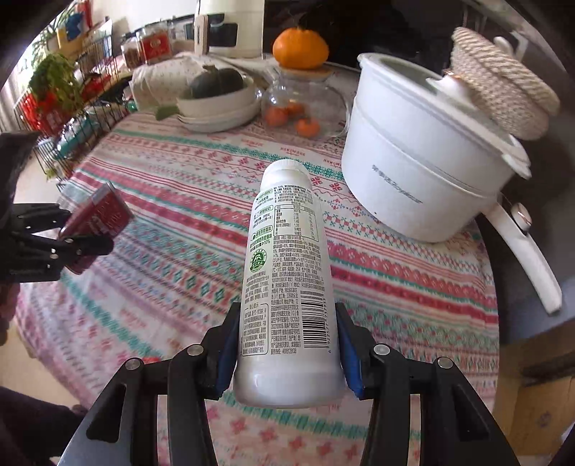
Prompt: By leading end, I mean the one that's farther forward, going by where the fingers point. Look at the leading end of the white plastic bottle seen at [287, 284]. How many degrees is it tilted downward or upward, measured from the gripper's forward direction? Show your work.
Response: Ends: upper [288, 159]; lower [286, 408]
Axis, lower to upper (right, down, forward): [0.01, -0.74, 0.67]
Fingers: [0.00, -0.18, 0.98]
Result: 38° up

